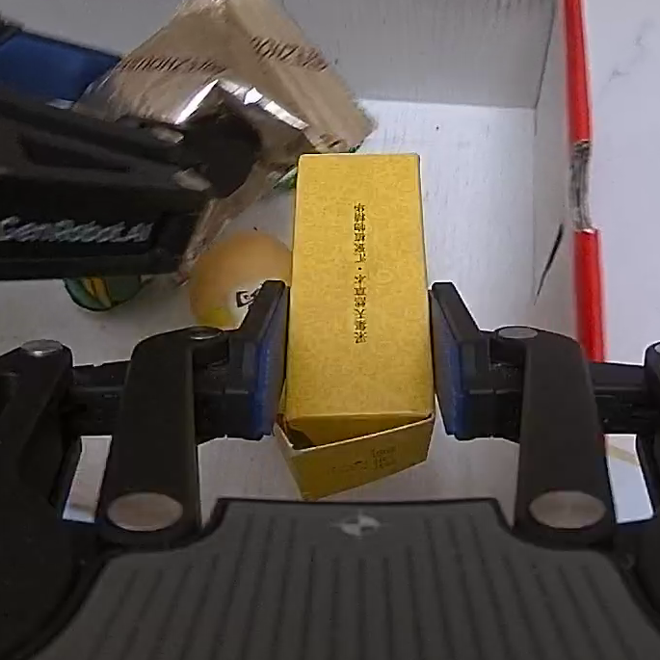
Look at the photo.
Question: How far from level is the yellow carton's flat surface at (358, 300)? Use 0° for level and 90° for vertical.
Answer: 6 deg

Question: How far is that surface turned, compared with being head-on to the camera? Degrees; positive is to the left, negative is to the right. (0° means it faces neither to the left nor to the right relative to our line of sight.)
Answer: 2

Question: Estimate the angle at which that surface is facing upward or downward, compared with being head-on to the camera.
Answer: up by 26 deg

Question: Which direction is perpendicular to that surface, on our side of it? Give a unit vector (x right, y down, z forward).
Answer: x=-0.07, y=-0.41, z=-0.91

